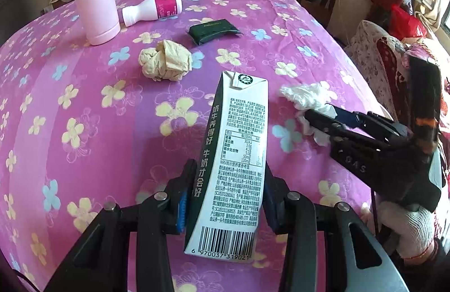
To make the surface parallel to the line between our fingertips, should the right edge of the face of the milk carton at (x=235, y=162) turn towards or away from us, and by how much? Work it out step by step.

Normal (right, down, forward): (0.16, -0.36, -0.92)
Line between the fingertips: (1.00, 0.00, 0.02)
Result: Turn it 8 degrees towards us

